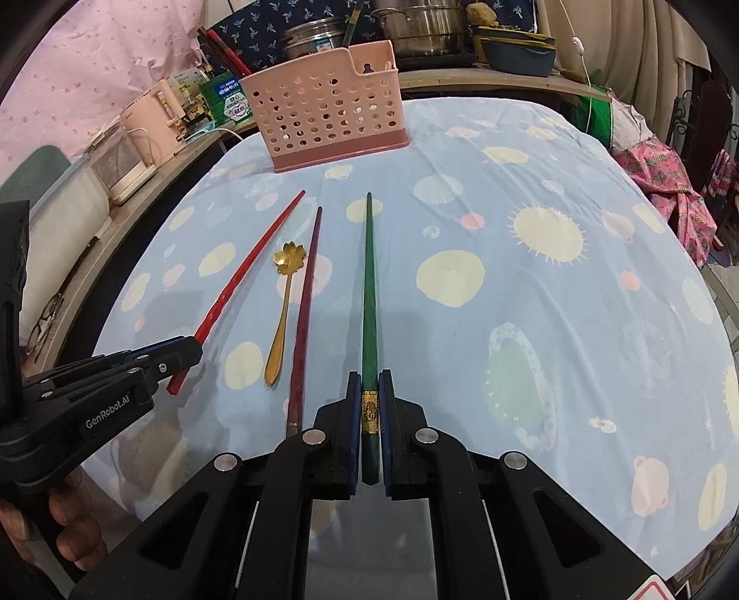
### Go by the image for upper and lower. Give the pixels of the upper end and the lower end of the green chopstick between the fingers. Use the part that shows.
(369, 193) and (370, 484)

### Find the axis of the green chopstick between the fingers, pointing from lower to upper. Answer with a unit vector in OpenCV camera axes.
(0.00, -0.65, 0.76)

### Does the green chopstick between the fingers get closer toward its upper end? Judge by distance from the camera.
no

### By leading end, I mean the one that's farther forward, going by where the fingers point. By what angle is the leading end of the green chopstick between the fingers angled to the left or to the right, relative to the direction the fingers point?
0 degrees

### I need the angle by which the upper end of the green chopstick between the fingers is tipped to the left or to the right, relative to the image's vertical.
0 degrees

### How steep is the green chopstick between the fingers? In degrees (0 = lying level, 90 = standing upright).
12 degrees

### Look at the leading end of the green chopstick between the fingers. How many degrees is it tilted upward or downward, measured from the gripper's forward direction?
upward by 28 degrees

